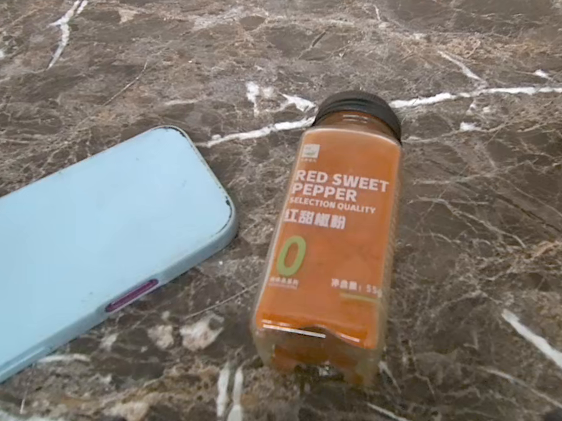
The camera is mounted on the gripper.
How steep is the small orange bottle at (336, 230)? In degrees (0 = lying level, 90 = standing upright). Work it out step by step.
Ends: lower (309, 376); upper (361, 91)
Axis, upper to lower (right, down, forward): [-0.24, 0.82, -0.52]
Up: [-0.08, -0.57, -0.82]
Result: 2 deg

